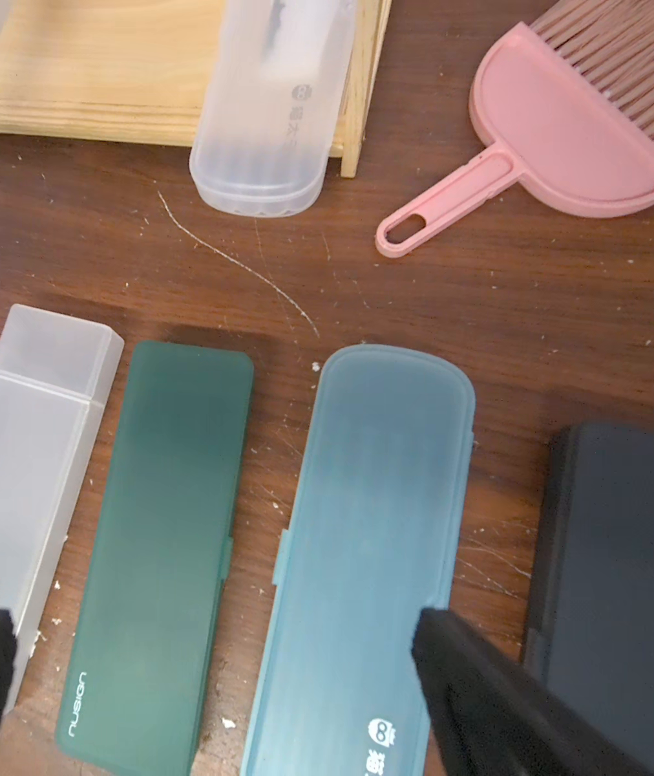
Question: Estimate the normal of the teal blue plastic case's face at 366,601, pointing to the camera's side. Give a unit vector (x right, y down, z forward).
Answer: (0.05, -0.26, -0.97)

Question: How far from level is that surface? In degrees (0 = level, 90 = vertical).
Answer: 1 degree

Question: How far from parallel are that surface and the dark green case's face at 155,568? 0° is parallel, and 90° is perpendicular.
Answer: 2 degrees

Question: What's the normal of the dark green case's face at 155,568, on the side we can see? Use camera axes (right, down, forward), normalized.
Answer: (0.08, -0.24, -0.97)

